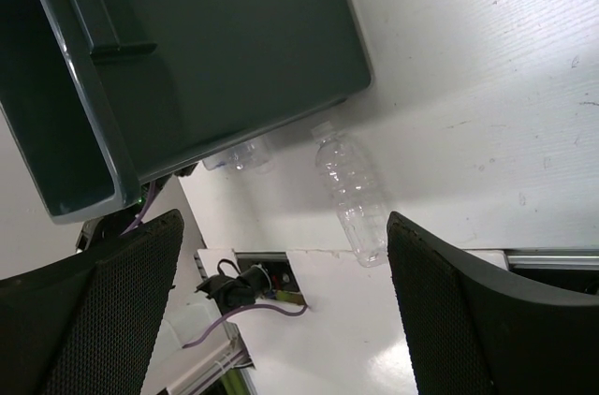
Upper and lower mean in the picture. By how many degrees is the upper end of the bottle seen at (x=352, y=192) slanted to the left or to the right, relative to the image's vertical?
To the left by 21°
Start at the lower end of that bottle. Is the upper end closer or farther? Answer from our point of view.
Closer
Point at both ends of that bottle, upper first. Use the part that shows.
(x=325, y=122) and (x=380, y=263)
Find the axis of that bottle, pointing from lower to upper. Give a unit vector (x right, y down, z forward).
[-0.37, -0.92, -0.10]
